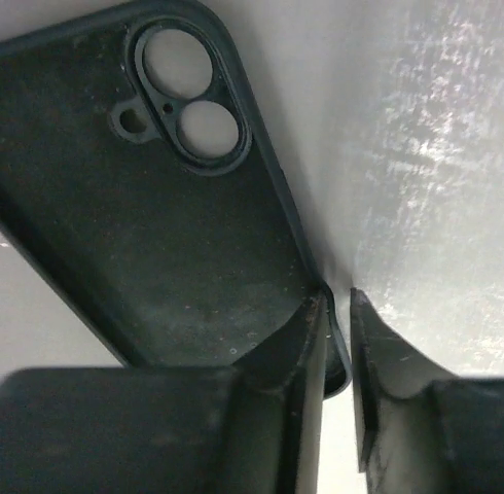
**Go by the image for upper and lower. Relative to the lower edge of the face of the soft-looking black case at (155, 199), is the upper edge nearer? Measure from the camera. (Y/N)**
Y

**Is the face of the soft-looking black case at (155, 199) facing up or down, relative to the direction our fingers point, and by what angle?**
Up by 15°.

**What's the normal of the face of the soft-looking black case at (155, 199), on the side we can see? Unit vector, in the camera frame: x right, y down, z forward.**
x=-0.04, y=0.57, z=-0.82

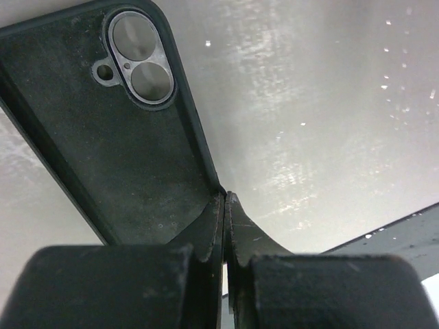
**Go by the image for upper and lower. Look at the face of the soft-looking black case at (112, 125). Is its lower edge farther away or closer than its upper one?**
Farther away.

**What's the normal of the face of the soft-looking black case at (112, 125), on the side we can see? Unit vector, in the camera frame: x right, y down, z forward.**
x=0.21, y=0.45, z=-0.87

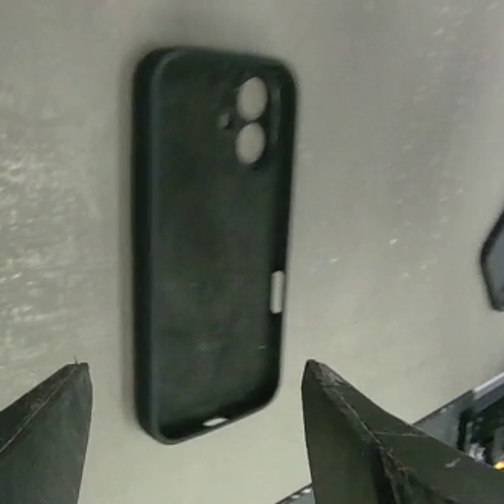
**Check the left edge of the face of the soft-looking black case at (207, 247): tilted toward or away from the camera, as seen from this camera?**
Toward.

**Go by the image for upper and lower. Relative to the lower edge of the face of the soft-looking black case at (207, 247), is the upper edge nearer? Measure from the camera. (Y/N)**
Y

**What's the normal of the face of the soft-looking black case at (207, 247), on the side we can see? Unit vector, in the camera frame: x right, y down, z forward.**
x=0.73, y=0.16, z=-0.66

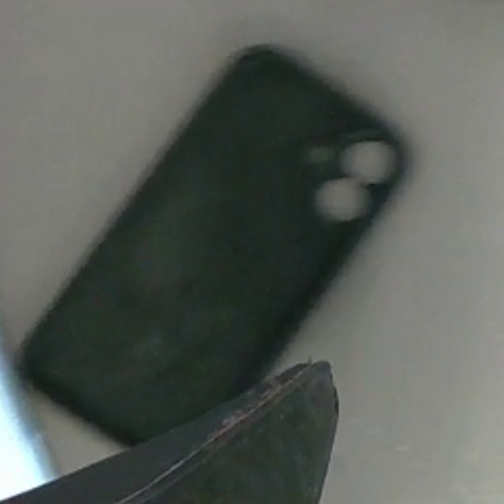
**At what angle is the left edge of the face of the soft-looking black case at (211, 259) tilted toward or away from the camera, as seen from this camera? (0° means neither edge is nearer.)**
Away by 14°.

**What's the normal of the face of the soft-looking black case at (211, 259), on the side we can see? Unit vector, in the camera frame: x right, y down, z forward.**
x=-0.19, y=-0.01, z=-0.98

